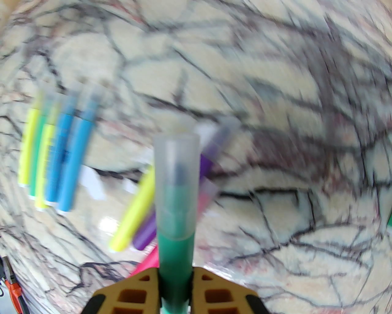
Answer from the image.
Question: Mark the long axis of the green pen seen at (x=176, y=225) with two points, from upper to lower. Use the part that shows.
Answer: (x=178, y=132) and (x=174, y=313)

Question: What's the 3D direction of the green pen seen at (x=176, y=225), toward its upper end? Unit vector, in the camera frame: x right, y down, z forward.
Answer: [0.04, -0.97, -0.23]

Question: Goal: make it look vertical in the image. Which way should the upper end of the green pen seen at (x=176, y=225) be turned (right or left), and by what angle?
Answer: turn it left by 1 degree

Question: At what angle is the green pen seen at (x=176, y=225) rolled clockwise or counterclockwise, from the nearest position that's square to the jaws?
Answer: clockwise by 2 degrees

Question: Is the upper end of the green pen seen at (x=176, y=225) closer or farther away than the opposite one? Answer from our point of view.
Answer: closer

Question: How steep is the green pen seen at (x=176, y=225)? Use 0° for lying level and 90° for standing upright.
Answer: 15 degrees

